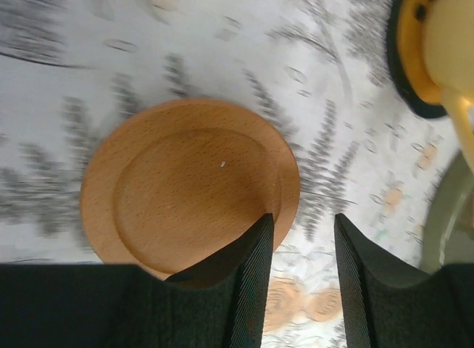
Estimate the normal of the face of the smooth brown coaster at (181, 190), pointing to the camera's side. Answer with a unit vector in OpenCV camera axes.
(0.23, 0.36, -0.91)
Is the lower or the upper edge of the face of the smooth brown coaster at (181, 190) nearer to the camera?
the upper edge
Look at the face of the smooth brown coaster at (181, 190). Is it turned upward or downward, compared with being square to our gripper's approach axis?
upward
